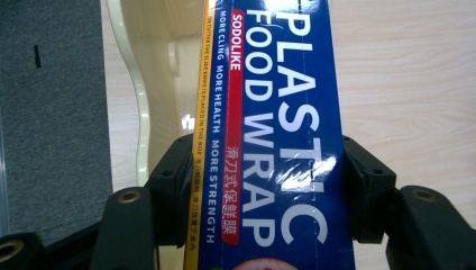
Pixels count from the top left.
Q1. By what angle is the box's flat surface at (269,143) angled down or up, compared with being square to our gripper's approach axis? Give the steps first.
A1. Normal (right, down, forward): x=0.05, y=-0.31, z=-0.95
Fingers: x=0.00, y=-0.30, z=0.95
Result: up by 36°

